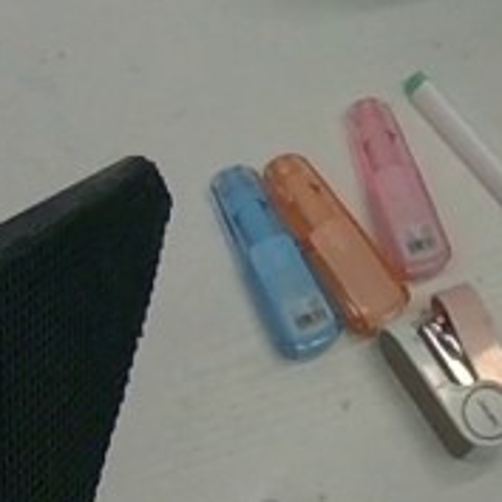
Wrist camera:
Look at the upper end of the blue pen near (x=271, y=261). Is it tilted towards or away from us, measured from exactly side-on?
Away.
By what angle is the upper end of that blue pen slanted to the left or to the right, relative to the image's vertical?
Left by 25 degrees.
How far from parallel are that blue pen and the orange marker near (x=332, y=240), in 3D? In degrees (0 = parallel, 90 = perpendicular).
7 degrees.
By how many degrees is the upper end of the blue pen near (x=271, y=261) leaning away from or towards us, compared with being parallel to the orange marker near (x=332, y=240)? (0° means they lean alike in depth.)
Away by 1 degree.
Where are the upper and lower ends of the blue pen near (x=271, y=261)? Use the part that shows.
(x=227, y=168) and (x=315, y=354)
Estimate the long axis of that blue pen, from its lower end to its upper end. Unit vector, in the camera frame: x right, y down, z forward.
[-0.40, -0.85, 0.34]
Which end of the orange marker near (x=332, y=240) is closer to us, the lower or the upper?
Lower.
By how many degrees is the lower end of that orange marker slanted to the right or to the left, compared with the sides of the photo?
Right by 34 degrees.
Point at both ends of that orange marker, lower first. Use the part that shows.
(x=388, y=322) and (x=276, y=158)
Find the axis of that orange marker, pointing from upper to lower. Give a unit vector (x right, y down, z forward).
[0.51, 0.79, -0.33]
